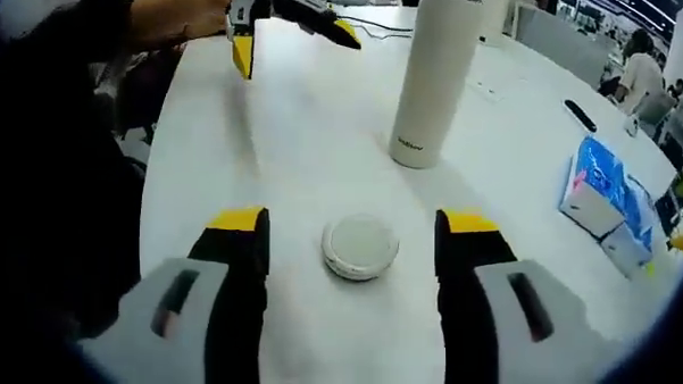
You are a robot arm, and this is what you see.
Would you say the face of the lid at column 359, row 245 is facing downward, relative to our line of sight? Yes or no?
no

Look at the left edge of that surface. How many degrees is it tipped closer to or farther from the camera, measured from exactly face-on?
closer to the camera by 5 degrees

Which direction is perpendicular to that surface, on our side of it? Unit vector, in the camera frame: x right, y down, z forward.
[0.02, -0.59, -0.81]

